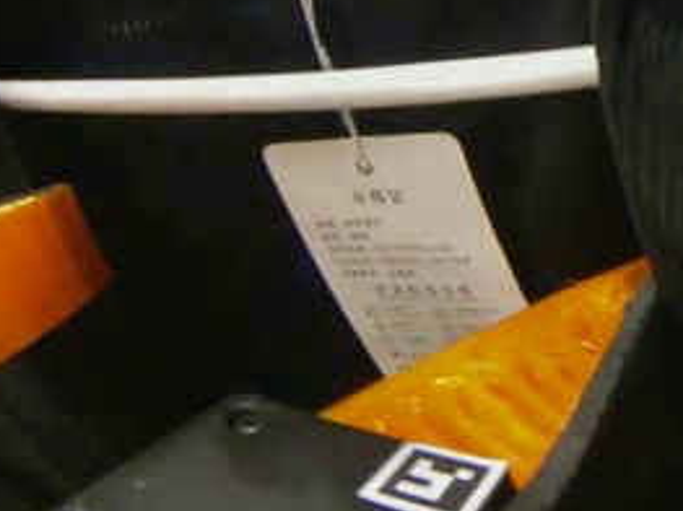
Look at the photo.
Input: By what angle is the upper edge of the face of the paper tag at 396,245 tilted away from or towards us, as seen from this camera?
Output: towards by 35 deg
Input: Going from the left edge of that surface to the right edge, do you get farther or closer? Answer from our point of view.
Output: closer
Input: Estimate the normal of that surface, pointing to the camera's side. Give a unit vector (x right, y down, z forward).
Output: (-0.48, 0.53, -0.70)
